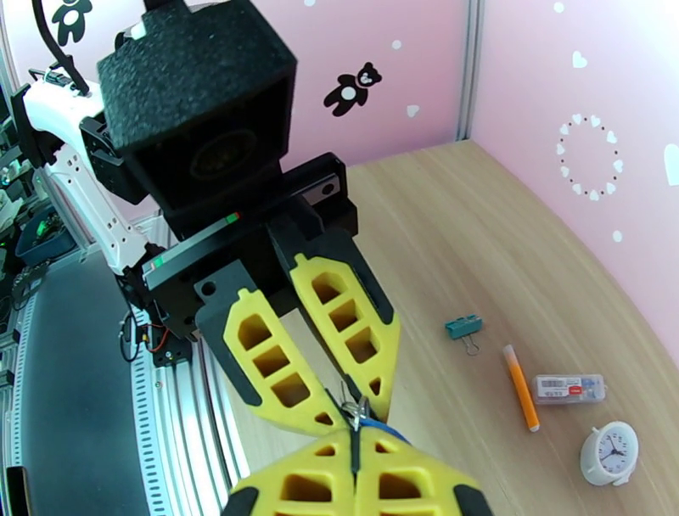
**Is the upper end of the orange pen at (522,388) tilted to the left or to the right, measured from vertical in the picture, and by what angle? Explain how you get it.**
Ends: upper (506,345); lower (535,431)
Result: Left by 19 deg

